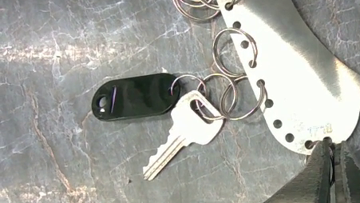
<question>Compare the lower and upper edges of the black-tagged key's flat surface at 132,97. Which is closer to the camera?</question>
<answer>Lower.</answer>
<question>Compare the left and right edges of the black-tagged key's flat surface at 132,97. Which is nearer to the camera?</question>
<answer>Right.</answer>
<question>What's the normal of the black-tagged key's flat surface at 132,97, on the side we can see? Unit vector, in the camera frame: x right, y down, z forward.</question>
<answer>x=-0.55, y=-0.12, z=-0.82</answer>
